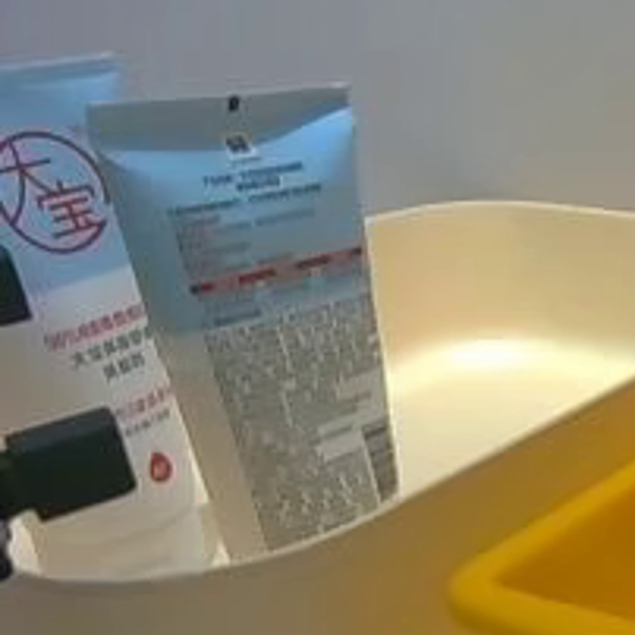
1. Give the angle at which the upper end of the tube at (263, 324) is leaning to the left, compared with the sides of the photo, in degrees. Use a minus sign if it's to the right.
14
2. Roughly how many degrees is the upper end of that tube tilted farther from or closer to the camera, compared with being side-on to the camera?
closer by 19 deg
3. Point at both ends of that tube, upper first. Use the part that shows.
(205, 95) and (318, 542)
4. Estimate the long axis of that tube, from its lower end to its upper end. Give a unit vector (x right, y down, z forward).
(-0.18, -0.93, -0.32)
